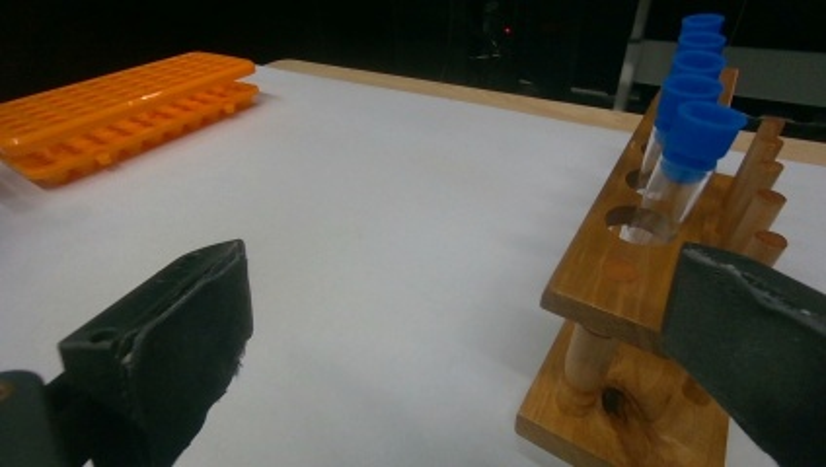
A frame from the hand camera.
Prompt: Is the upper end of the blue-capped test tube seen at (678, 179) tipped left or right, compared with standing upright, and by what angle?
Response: 4° right

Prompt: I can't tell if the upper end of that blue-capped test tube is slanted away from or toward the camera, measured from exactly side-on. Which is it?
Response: toward the camera

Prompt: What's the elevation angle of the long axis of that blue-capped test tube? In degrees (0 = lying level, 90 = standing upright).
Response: 79°

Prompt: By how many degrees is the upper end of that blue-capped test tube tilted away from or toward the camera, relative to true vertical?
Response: 10° toward the camera

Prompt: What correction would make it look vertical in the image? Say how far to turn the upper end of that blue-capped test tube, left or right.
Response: turn it 26° left

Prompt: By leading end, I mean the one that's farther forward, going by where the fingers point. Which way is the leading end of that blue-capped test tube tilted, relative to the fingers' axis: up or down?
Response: down

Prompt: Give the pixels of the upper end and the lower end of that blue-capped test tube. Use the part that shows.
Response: (714, 104) and (645, 247)

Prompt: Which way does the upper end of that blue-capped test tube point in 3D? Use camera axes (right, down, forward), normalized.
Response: [-0.09, -0.67, -0.74]

